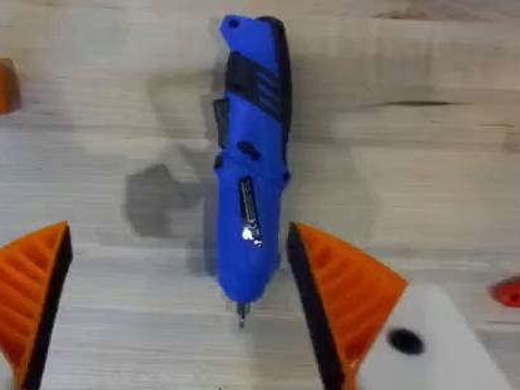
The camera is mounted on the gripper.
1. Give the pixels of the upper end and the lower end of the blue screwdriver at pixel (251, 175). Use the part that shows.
(260, 14) and (241, 326)
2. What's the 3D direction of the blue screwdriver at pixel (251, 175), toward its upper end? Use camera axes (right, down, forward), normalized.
x=0.06, y=-0.99, z=-0.12
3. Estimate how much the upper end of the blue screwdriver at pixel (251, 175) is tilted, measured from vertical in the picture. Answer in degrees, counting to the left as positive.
-4
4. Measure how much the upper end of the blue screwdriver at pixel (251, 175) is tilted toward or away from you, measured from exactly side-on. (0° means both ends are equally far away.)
5° toward.
